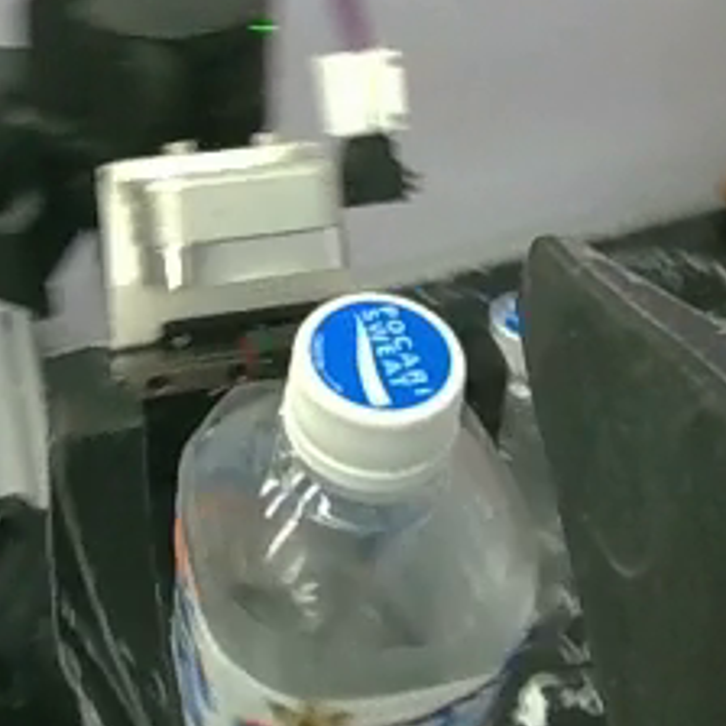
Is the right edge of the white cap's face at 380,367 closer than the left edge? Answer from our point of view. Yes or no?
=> no
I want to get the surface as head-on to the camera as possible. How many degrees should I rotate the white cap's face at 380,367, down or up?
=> turn it down by 38°
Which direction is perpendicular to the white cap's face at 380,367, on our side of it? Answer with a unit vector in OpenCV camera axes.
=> (0.10, -0.62, -0.78)
